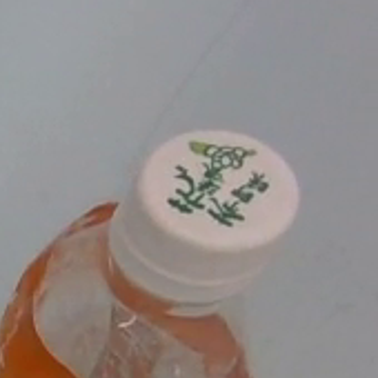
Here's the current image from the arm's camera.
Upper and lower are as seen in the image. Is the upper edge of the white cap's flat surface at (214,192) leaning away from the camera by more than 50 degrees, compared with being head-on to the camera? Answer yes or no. No.
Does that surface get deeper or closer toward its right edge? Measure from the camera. Deeper.
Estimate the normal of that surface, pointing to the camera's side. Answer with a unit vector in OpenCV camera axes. x=0.28, y=-0.63, z=-0.73
